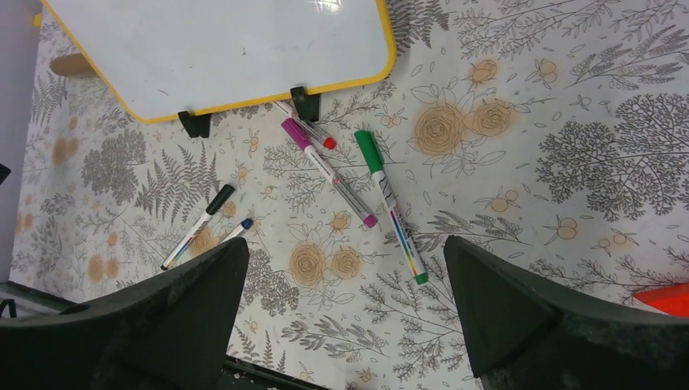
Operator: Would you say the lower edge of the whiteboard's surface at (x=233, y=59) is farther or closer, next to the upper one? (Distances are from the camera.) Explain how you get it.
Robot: Normal (right, down, forward): x=-0.29, y=0.75, z=-0.60
Result: Farther.
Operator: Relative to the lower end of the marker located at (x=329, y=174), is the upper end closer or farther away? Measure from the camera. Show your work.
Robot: Ends: upper (x=284, y=121); lower (x=374, y=225)
Axis, lower to upper (right, down, forward): x=-0.61, y=-0.71, z=0.35
Result: Farther away.
